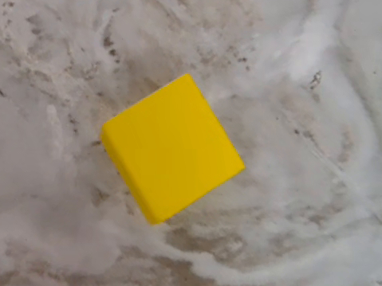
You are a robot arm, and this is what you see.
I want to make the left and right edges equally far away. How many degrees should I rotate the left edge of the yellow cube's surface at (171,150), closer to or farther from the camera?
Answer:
Turn it 11 deg farther from the camera
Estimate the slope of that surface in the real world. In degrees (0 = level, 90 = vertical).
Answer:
1 deg
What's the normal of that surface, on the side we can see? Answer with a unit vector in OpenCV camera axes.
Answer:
x=0.23, y=-0.17, z=-0.96
